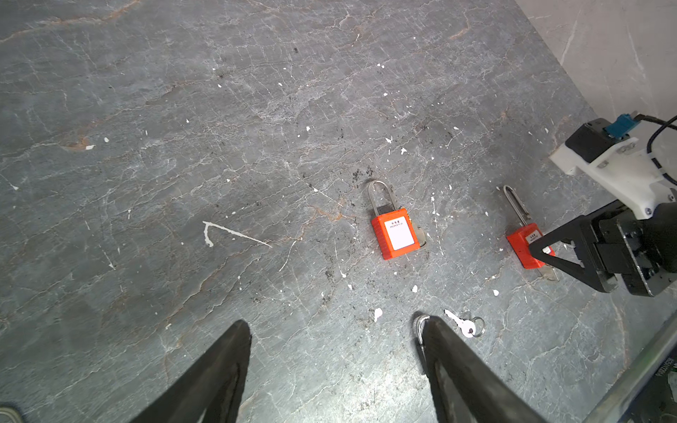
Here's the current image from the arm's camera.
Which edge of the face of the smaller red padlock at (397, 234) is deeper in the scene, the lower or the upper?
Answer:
Upper.
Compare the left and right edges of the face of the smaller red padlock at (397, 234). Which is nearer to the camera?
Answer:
Left.
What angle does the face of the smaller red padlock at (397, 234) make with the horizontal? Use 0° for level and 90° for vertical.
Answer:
0 degrees.
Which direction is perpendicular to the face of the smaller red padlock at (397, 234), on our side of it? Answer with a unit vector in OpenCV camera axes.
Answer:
x=0.26, y=-0.31, z=-0.92
